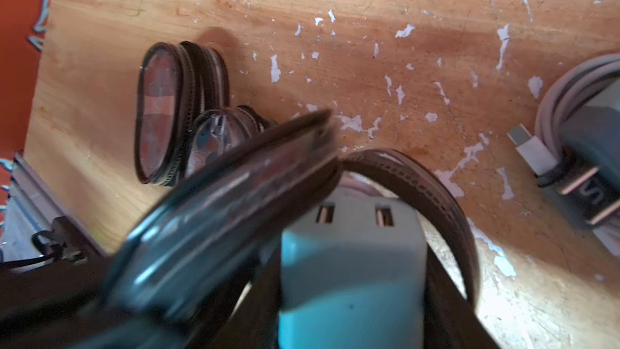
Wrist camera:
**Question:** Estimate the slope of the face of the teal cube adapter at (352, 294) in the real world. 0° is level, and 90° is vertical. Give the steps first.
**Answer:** Normal (right, down, forward): (-0.11, 0.23, -0.97)
Up: (-0.58, 0.14, -0.81)
Result: 29°

